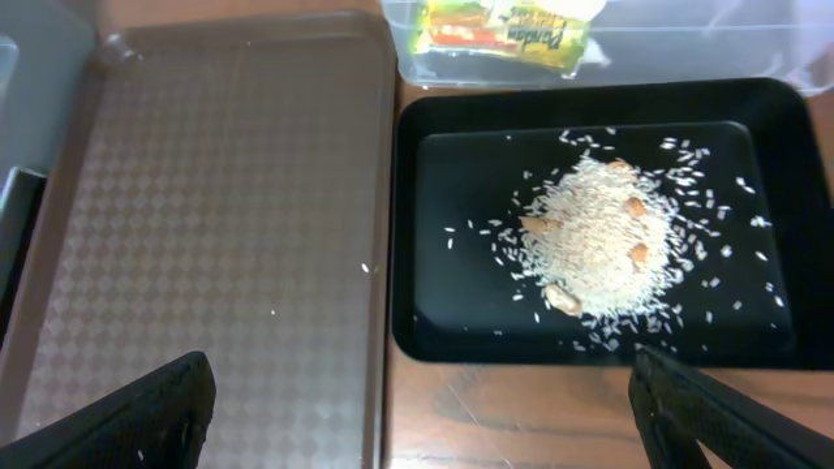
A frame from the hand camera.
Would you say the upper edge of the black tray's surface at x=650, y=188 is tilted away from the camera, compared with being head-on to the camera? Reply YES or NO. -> YES
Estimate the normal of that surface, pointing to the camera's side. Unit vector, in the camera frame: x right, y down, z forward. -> [-0.13, -0.24, -0.96]
